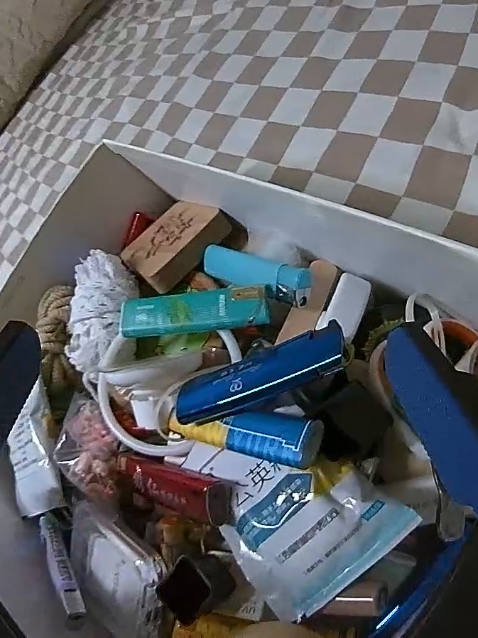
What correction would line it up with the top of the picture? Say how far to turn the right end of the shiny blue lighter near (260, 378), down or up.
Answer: turn it down by 23 degrees
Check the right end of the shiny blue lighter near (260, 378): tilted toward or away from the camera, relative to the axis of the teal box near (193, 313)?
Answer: toward the camera
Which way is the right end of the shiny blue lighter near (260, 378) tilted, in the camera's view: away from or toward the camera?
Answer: toward the camera
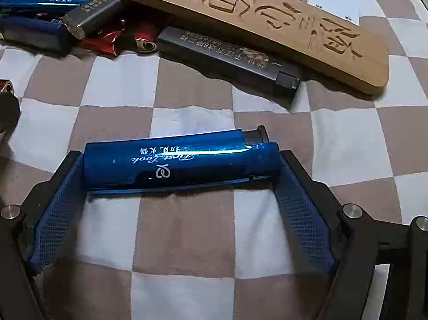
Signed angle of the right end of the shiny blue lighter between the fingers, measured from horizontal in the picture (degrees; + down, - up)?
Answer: -6
